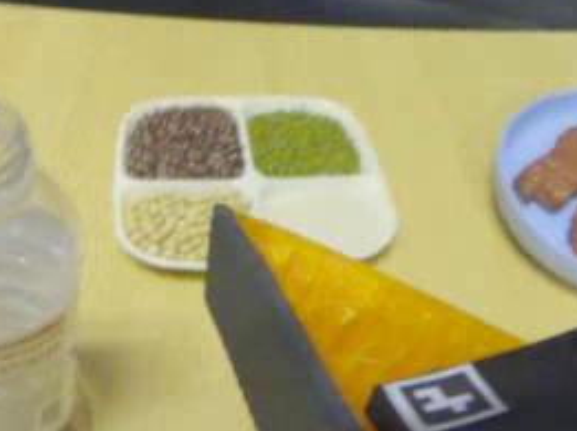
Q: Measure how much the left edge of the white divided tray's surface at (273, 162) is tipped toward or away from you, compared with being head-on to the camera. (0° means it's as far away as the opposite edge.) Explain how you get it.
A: Normal (right, down, forward): x=0.12, y=-0.60, z=-0.79
Result: toward by 8 degrees
